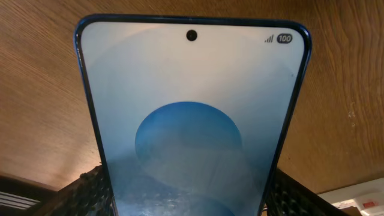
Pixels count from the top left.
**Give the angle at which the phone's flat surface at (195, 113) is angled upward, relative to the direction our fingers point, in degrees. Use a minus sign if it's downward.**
0

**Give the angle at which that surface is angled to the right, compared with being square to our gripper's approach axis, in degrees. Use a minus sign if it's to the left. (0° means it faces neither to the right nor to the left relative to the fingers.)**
-2

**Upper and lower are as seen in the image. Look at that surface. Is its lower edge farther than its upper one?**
Yes

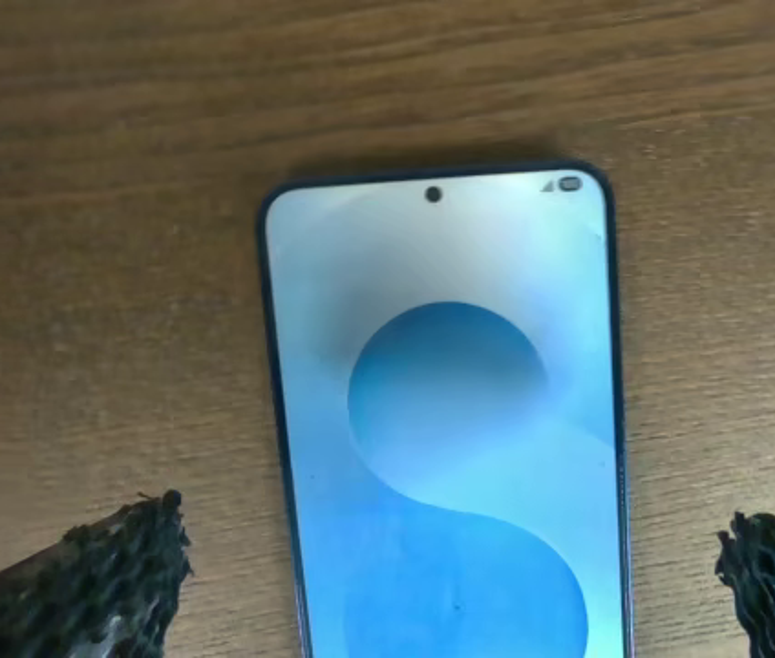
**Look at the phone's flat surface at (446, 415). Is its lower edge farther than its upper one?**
Yes

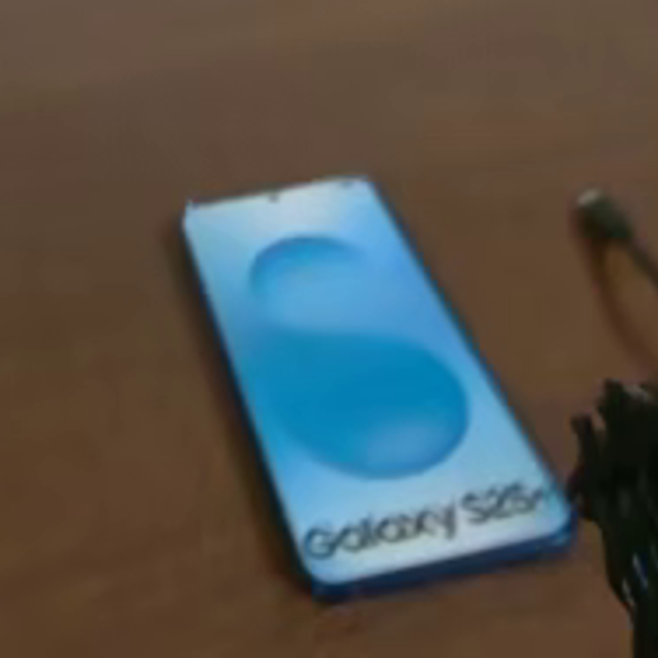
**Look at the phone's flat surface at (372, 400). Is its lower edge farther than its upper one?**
No

